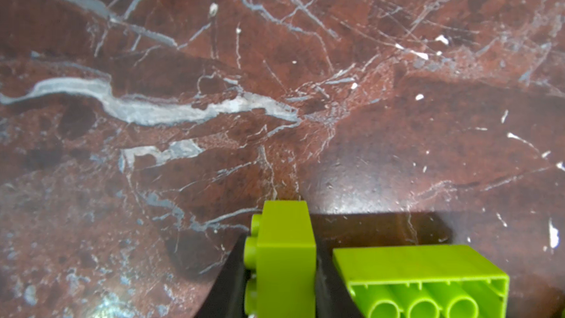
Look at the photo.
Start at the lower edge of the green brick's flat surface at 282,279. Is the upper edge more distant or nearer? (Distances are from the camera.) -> nearer
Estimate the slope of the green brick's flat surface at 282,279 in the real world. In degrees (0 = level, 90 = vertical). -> 2°
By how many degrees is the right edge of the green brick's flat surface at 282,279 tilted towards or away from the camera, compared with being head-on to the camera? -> 2° away
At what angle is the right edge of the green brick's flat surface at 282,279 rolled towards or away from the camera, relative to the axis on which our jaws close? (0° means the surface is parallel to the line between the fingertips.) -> 0°
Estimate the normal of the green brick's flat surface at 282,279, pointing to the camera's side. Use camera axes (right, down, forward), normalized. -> [0.02, 0.25, -0.97]
